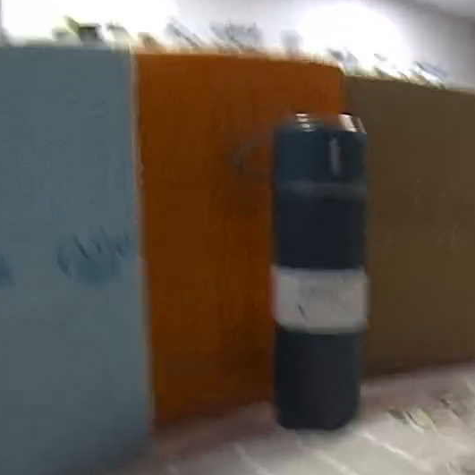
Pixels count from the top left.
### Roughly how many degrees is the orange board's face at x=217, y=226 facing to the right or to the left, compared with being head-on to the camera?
Right by 28°.

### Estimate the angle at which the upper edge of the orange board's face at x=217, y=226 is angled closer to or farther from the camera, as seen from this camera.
Closer by 2°.

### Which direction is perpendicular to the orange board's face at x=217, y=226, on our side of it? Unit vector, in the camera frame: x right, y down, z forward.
(0.49, 0.04, -0.87)

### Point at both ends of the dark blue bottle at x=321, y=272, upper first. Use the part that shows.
x=320, y=115 and x=320, y=430

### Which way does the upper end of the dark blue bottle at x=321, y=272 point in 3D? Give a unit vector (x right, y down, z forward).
(-0.03, -1.00, -0.09)

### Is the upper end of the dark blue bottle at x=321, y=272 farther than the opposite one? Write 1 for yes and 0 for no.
0

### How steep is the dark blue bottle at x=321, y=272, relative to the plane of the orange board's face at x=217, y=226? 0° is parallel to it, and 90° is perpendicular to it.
1°.

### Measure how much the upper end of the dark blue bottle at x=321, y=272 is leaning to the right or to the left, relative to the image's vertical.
0°.

